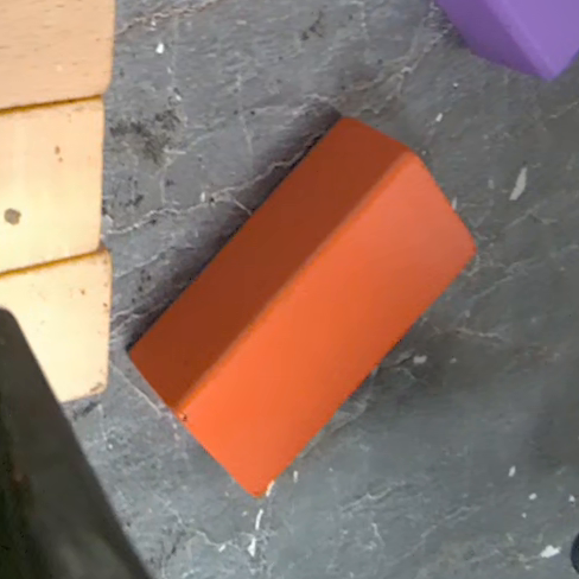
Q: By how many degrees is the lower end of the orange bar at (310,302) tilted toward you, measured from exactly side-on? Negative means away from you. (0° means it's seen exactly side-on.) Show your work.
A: Ends: lower (196,439); upper (426,162)
Axis, upper to lower (right, down, forward): (-0.65, 0.75, -0.08)
Result: 5
